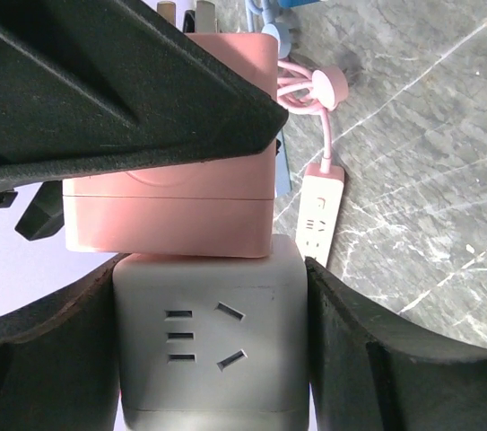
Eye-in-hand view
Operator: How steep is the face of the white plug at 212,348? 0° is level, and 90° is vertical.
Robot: 68 degrees.
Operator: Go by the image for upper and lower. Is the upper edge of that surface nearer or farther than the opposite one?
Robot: Nearer.
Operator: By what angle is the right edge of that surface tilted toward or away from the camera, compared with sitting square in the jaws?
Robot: Toward by 3 degrees.
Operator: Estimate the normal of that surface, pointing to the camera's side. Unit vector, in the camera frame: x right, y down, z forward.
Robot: [-0.04, 0.14, -0.99]
